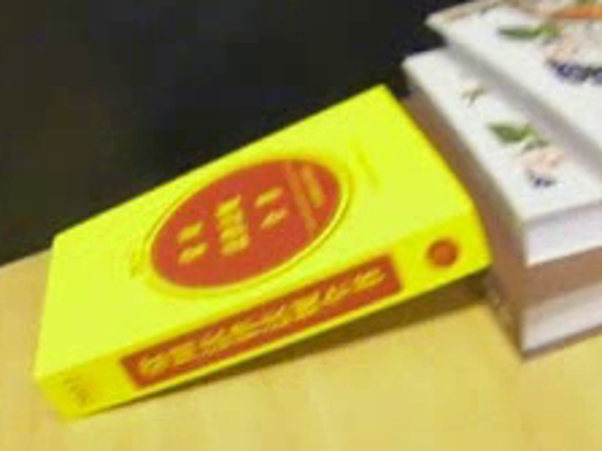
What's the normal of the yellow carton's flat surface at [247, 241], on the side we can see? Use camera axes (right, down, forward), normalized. (-0.38, -0.75, -0.55)
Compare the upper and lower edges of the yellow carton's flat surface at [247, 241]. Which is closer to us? Lower
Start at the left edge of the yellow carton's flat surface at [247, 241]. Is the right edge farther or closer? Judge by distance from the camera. Closer
